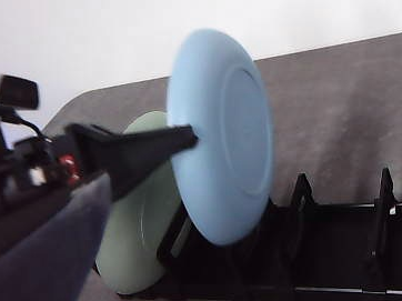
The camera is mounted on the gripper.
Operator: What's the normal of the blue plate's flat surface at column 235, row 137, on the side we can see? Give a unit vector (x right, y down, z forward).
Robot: (0.86, -0.07, -0.50)
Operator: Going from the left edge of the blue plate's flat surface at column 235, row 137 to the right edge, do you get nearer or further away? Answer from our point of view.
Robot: further away
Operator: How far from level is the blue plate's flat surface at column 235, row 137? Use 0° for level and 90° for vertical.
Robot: 87 degrees
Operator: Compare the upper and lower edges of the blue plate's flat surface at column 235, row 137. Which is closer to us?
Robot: lower
